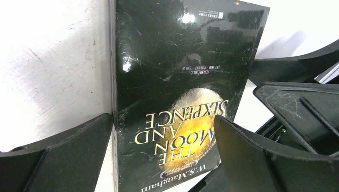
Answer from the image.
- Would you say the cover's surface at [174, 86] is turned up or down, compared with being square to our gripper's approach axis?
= up
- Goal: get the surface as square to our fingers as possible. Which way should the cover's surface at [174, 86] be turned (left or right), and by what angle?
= turn it left by 30°
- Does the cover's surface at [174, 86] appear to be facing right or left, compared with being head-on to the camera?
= right
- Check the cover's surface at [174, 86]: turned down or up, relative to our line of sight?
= down
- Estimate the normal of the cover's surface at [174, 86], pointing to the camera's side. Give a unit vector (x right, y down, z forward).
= (0.46, 0.41, -0.79)
